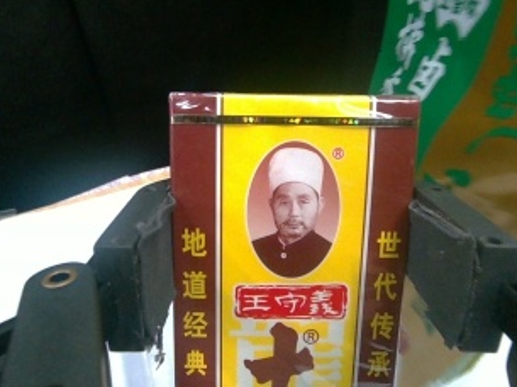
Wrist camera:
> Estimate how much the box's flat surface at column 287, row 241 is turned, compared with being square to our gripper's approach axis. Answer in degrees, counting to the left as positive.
-1
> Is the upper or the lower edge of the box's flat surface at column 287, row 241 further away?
lower
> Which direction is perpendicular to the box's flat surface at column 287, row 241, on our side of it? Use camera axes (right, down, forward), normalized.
[0.03, 0.16, -0.99]
